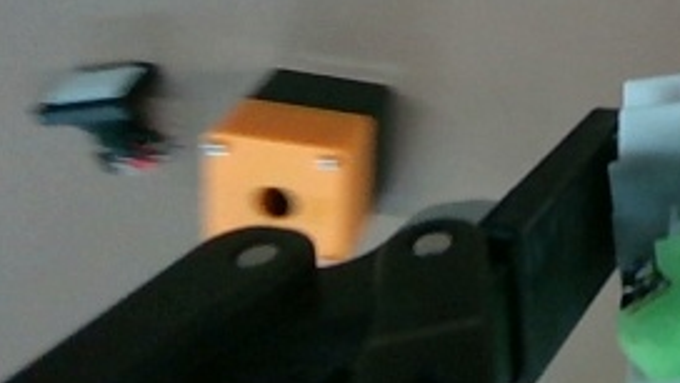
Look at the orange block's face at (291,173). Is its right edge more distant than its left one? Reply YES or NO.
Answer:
NO
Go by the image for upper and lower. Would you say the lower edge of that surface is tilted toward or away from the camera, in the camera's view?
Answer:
Away.
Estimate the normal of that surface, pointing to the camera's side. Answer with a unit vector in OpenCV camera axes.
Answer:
x=-0.37, y=0.61, z=-0.70
